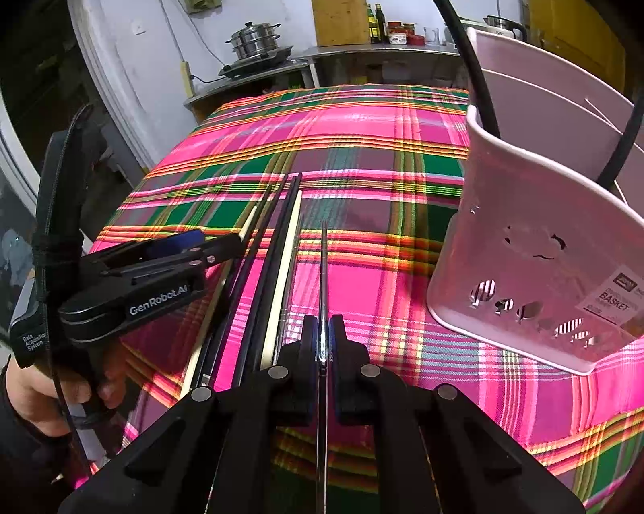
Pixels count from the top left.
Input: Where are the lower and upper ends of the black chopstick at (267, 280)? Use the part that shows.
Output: (243, 389) and (297, 172)
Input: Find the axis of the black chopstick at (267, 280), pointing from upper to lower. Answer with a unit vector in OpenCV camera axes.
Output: [-0.10, 0.81, -0.58]
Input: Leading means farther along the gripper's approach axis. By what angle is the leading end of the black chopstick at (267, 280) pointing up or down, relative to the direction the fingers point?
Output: 40 degrees up
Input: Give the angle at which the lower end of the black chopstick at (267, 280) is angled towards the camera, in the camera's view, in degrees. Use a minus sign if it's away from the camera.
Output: 35
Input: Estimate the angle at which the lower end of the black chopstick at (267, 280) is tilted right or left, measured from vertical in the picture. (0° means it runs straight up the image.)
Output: 14 degrees left
